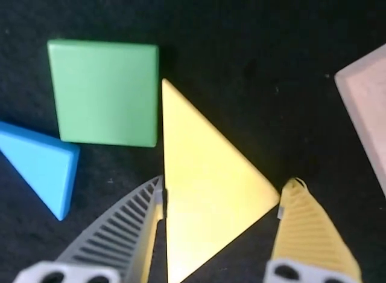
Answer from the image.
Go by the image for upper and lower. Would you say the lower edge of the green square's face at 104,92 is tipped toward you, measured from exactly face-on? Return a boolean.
False
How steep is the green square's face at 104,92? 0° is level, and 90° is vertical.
2 deg
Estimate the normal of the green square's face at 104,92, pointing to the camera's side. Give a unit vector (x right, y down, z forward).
[0.01, 0.43, -0.90]
